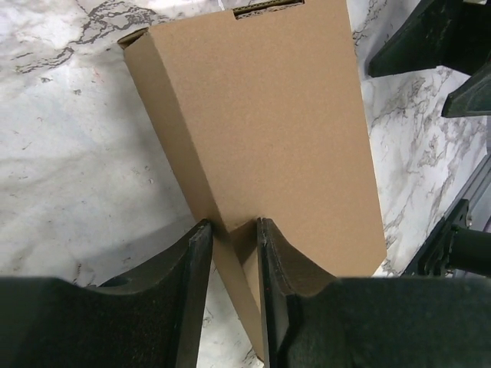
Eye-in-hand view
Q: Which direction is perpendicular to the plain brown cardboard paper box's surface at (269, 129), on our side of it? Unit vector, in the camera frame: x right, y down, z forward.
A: x=0.64, y=0.11, z=-0.76
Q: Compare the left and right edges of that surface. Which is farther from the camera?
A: Right.
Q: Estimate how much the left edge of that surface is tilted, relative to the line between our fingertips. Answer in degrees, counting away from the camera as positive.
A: -40
